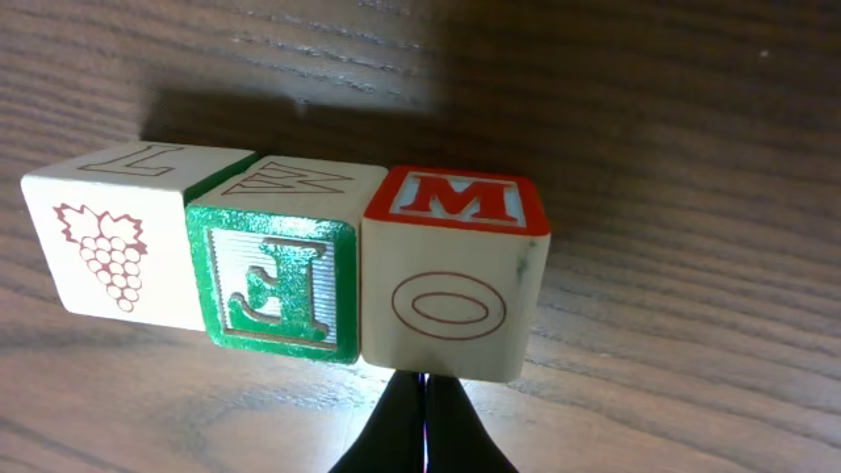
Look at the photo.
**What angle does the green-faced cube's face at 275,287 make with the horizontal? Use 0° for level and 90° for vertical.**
3 degrees

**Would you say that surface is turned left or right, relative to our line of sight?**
Left

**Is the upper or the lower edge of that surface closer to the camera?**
The upper edge

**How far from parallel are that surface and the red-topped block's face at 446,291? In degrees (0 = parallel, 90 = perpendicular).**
1 degree

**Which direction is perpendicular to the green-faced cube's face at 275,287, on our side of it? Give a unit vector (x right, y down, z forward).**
x=-0.09, y=0.39, z=-0.92

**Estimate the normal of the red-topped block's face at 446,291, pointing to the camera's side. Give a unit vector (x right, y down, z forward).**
x=-0.07, y=0.39, z=-0.92

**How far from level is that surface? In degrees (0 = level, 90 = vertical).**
4 degrees

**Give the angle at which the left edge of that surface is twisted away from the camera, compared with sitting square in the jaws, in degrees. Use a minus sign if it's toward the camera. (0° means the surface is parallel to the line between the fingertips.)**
4

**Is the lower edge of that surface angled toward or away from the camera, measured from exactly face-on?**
Away from the camera

